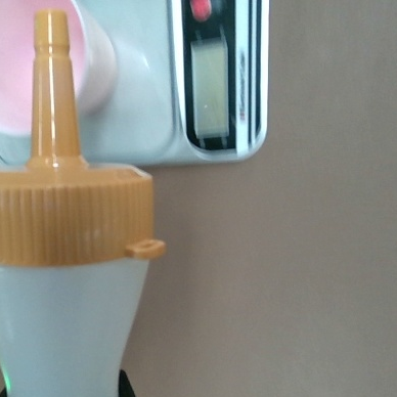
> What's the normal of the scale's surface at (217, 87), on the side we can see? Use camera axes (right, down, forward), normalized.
[-0.04, 0.21, -0.98]
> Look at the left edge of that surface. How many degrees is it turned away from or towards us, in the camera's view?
0°.
